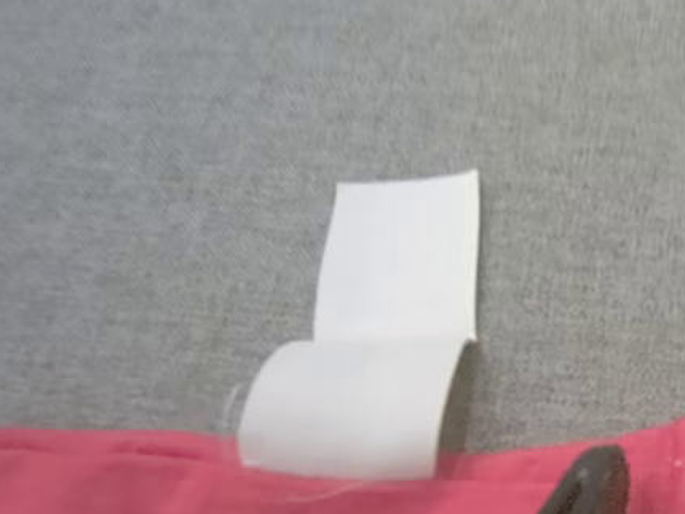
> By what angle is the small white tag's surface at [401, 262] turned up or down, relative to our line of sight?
36 deg up
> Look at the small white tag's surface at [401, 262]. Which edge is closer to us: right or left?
the right edge
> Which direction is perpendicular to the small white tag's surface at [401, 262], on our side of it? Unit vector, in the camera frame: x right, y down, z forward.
(-0.37, -0.55, -0.75)
